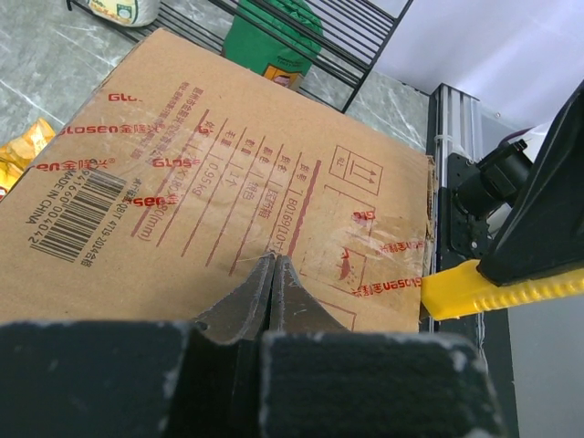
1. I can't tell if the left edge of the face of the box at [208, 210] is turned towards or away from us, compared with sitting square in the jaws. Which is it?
towards
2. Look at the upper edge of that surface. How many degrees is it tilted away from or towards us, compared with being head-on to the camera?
26 deg away
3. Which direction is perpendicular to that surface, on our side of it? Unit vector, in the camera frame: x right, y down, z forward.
(0.32, -0.42, -0.85)
